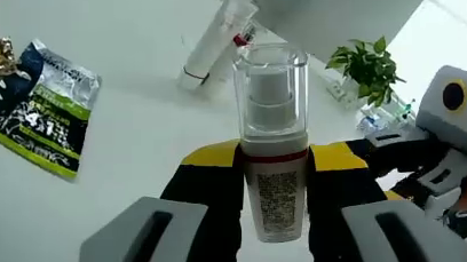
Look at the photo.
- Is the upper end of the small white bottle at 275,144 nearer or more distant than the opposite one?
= nearer
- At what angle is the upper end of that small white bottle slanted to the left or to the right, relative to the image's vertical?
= 2 degrees left
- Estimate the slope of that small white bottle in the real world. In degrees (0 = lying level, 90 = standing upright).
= 48 degrees
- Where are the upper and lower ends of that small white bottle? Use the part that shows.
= 271,44 and 279,241
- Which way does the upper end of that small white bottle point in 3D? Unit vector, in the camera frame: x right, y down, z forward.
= (-0.08, -0.90, -0.43)
